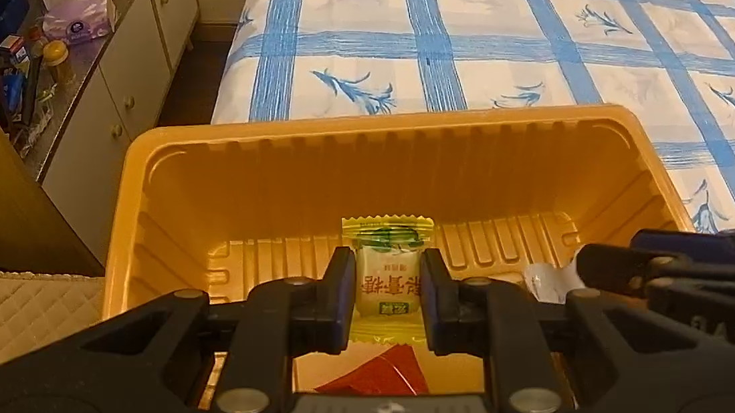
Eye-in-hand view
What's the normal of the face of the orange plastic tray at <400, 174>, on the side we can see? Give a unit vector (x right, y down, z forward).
(0.13, 0.65, -0.74)
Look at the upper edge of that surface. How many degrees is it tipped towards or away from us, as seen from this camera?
Towards us by 38°.
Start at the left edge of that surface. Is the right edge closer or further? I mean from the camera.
Further.
